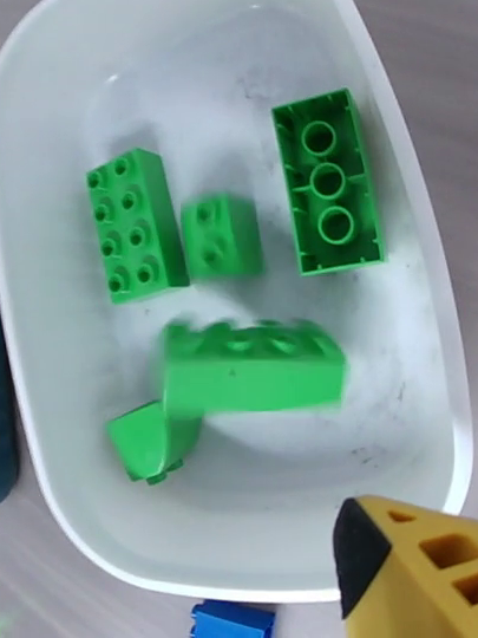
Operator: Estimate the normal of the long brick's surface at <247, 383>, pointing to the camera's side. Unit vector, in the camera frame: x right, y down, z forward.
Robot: x=-0.09, y=0.31, z=-0.95
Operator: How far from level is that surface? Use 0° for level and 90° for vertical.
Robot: 23°
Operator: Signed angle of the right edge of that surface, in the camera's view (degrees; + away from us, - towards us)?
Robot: -5
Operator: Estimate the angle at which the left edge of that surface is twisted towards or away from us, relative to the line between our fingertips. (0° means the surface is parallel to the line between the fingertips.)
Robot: 13° away
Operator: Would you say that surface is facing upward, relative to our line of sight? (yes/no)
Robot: no
